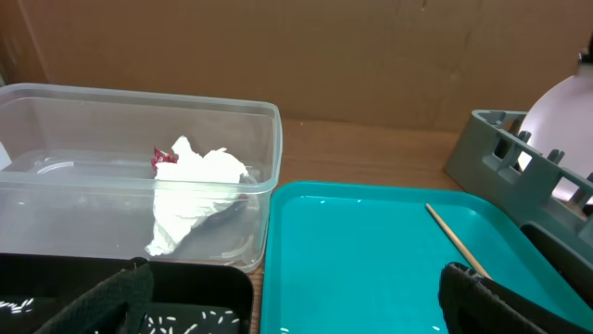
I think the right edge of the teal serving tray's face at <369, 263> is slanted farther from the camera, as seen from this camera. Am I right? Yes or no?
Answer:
yes
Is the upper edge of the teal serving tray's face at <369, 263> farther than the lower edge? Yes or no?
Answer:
yes
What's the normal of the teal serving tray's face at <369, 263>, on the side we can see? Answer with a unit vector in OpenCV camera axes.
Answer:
x=0.10, y=-0.84, z=-0.53
